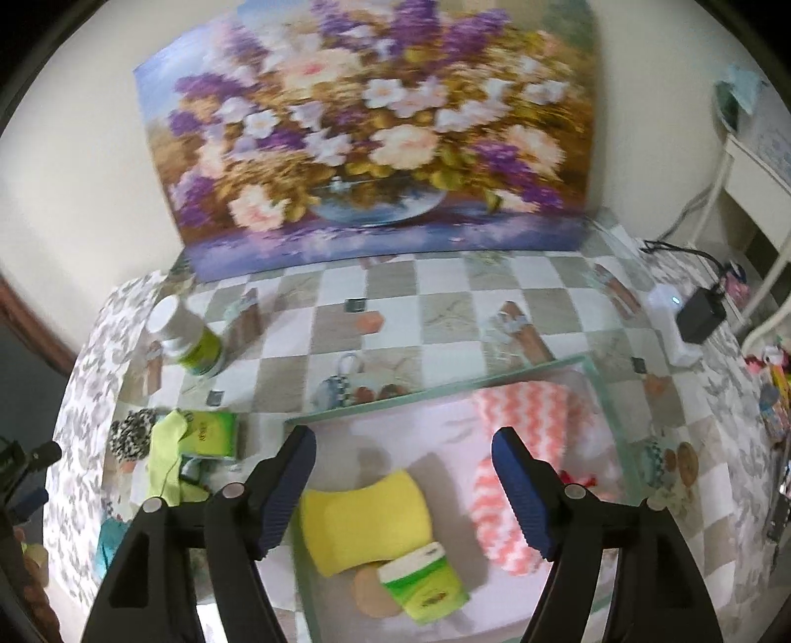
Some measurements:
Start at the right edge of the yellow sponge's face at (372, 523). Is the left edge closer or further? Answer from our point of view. Further.
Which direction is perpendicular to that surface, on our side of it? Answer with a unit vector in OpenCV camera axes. [-0.13, -0.59, -0.80]
